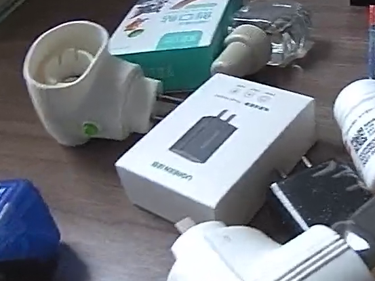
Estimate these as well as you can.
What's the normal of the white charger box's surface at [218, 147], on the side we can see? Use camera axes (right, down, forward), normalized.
x=-0.25, y=-0.75, z=-0.61

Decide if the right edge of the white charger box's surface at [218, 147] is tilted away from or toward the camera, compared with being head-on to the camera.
Toward

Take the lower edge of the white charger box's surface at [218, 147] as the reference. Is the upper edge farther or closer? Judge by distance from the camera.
Farther

